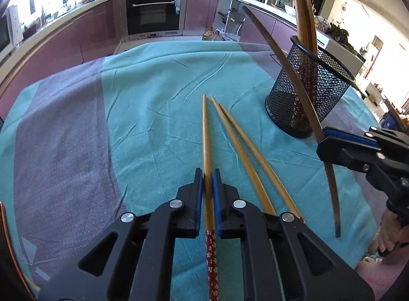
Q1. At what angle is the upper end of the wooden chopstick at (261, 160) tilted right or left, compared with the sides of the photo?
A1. 35° left.

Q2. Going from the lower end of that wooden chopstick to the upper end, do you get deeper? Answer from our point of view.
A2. Yes.

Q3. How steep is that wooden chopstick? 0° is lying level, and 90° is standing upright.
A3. 1°.

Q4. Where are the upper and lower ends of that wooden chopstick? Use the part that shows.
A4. (219, 103) and (300, 219)

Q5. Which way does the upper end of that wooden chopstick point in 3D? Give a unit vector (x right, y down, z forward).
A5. [-0.47, -0.80, 0.38]

